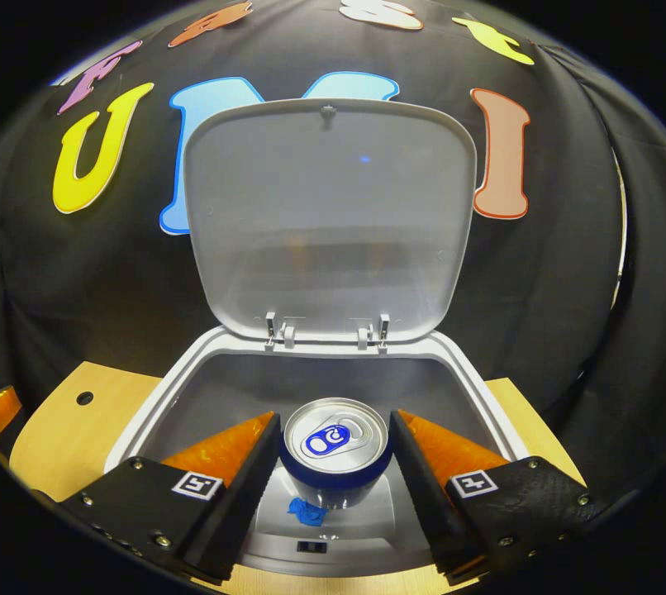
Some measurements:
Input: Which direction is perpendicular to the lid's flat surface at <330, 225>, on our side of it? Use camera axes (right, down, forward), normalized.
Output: [-0.04, 0.49, -0.87]
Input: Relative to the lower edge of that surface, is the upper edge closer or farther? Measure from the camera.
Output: Closer
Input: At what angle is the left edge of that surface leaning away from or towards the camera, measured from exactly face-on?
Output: Away from the camera by 3°
